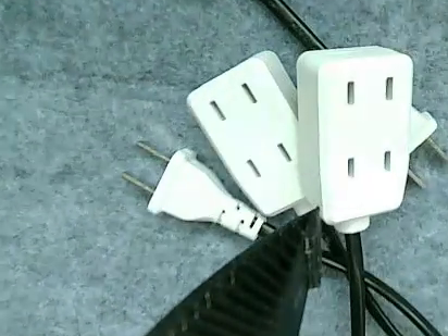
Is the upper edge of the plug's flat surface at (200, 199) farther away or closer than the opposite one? closer
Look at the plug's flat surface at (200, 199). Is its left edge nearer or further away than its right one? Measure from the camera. further away
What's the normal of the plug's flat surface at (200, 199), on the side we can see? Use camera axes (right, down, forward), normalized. (-0.22, 0.19, -0.96)
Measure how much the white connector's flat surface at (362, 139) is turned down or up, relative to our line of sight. 14 degrees down
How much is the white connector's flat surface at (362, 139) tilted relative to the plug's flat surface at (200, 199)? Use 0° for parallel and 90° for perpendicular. 14 degrees
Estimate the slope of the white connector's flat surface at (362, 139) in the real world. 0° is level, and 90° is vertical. 16 degrees
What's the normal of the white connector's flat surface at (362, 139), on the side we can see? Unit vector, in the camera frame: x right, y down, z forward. (0.01, 0.28, -0.96)
